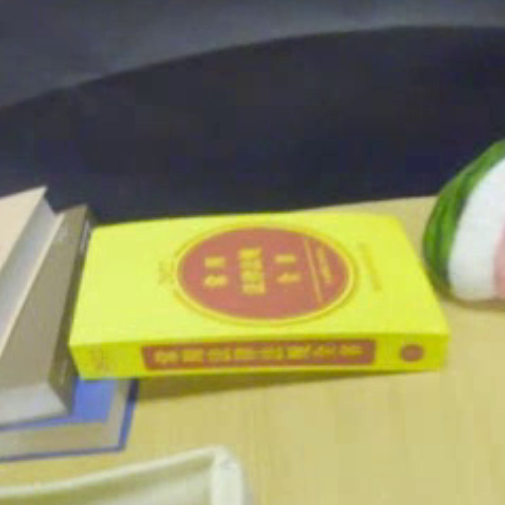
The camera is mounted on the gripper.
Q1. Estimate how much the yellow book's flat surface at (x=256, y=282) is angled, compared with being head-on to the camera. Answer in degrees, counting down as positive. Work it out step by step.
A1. Normal (right, down, forward): (-0.05, -0.82, -0.58)
Result: -52

